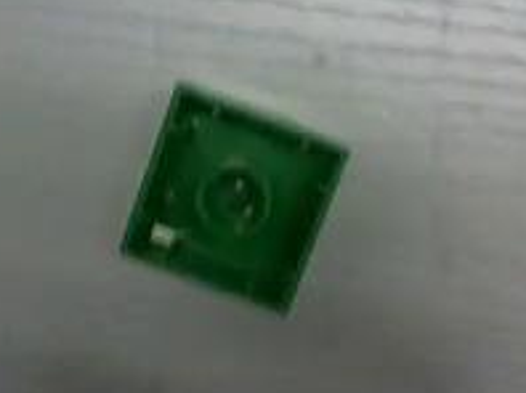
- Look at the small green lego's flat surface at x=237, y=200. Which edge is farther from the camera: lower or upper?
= lower
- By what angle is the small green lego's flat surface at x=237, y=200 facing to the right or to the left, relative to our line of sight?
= 7° left
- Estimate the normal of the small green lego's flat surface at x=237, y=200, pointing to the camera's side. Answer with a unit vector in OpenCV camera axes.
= (-0.10, 0.22, -0.97)
